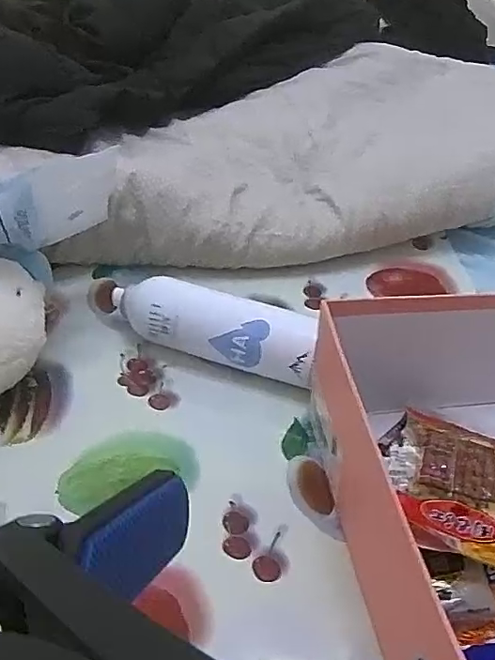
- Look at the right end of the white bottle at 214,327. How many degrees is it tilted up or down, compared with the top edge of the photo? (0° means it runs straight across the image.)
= down by 18 degrees
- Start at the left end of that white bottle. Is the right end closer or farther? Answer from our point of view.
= closer
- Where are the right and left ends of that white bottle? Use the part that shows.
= 316,359 and 113,294
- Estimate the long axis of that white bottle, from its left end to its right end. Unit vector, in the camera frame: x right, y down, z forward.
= [0.92, 0.28, -0.29]
